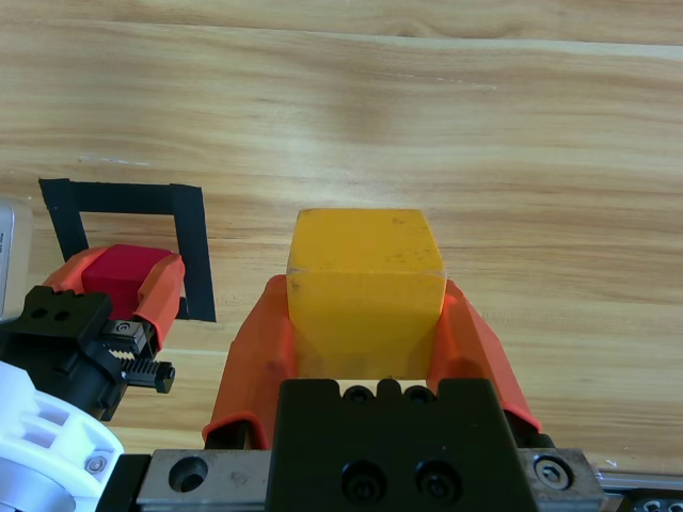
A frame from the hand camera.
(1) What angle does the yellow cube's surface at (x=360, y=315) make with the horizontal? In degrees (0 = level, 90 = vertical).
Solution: 4°
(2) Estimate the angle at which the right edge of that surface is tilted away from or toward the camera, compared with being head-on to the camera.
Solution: 4° away
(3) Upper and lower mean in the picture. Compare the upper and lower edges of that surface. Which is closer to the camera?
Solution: upper
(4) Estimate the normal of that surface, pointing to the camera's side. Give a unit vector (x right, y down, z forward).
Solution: (0.02, 0.49, -0.87)
